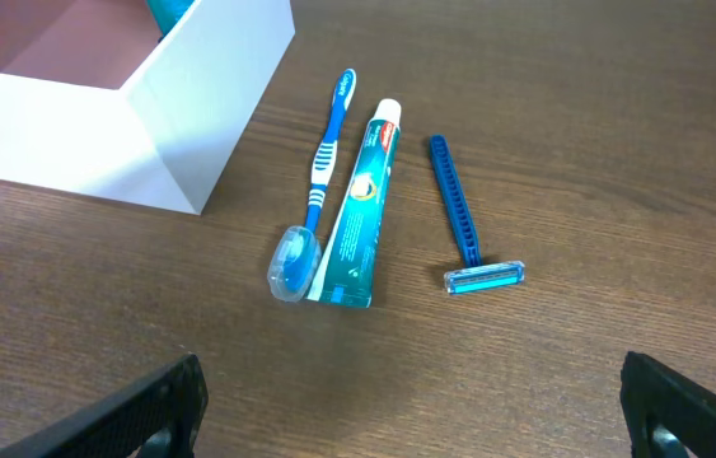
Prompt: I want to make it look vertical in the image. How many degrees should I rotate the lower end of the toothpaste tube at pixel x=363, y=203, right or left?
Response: turn it 15 degrees right

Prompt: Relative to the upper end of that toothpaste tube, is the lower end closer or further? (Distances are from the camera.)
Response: closer

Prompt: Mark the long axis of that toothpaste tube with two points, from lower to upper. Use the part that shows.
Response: x=336, y=306 and x=392, y=99

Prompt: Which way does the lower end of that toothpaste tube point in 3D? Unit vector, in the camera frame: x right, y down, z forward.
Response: (-0.23, 0.88, -0.42)

